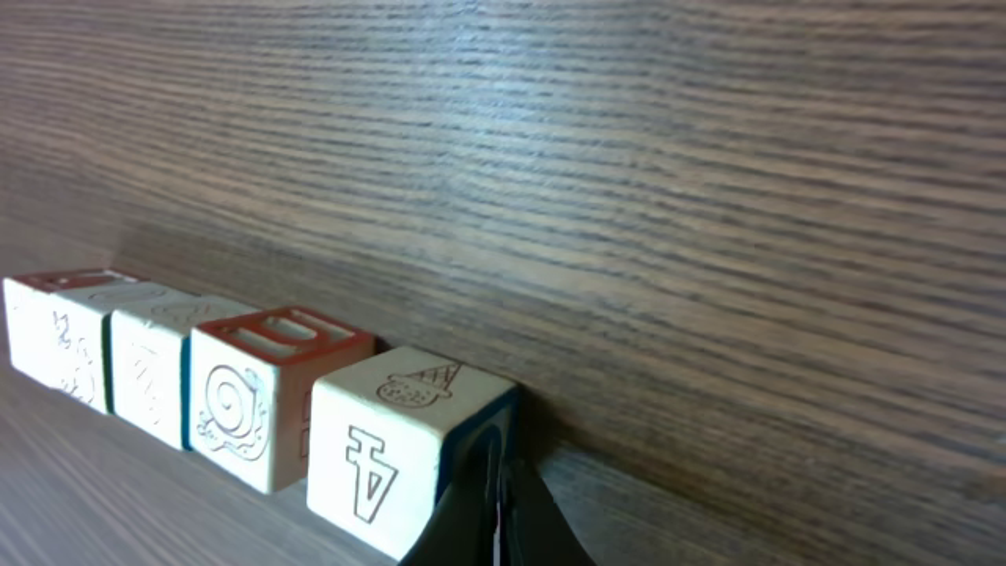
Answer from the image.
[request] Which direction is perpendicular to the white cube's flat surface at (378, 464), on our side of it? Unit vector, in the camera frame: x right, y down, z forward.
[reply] x=-0.45, y=0.03, z=-0.89
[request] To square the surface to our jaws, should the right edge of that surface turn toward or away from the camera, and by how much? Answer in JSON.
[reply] {"turn": "away", "degrees": 27}
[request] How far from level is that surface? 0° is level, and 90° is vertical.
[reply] 6°.
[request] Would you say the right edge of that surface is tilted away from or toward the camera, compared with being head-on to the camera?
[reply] Toward.
